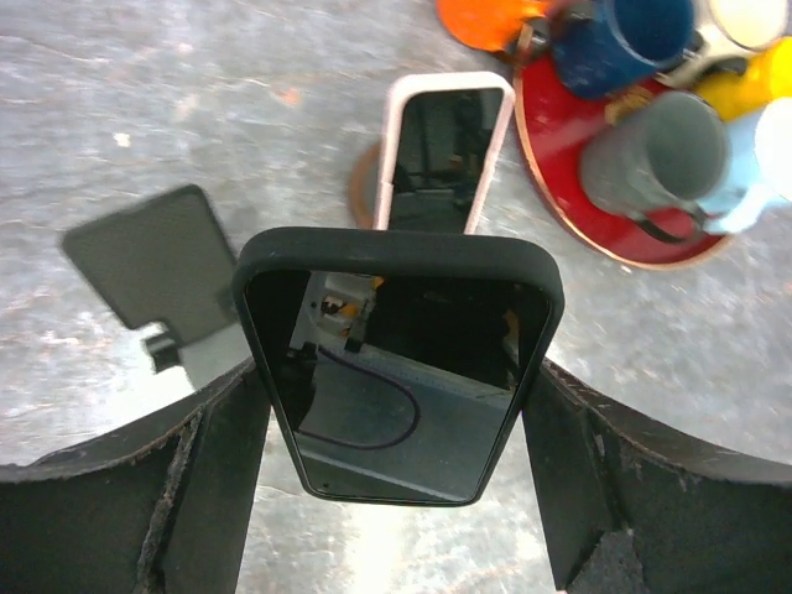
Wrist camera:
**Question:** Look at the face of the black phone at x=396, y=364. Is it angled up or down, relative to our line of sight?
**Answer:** down

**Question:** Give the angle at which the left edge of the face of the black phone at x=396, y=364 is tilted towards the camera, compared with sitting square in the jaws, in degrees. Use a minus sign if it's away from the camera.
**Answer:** -3

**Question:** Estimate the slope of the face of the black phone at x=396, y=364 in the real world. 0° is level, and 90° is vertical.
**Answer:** 52°

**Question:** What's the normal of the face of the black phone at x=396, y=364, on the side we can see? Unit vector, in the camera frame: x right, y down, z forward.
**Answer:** (-0.07, 0.73, -0.68)

